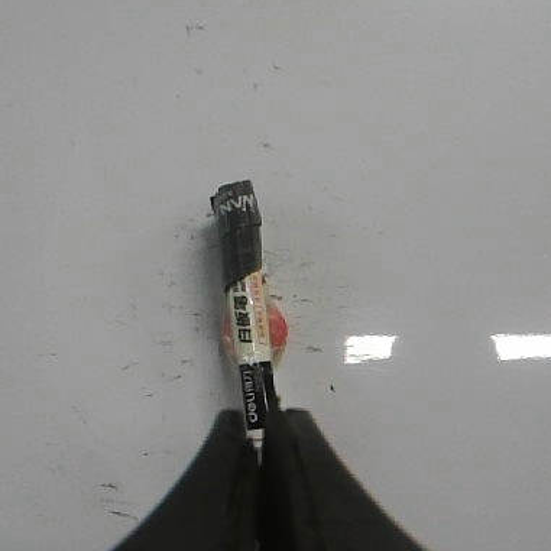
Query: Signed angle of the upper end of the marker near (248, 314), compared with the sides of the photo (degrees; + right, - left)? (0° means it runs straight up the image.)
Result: -7
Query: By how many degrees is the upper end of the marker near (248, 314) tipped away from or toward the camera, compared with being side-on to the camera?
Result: 8° away from the camera
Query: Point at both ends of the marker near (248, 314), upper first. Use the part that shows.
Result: (232, 182) and (263, 446)
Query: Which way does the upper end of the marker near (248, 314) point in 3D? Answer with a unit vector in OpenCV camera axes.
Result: x=-0.12, y=-0.98, z=0.18
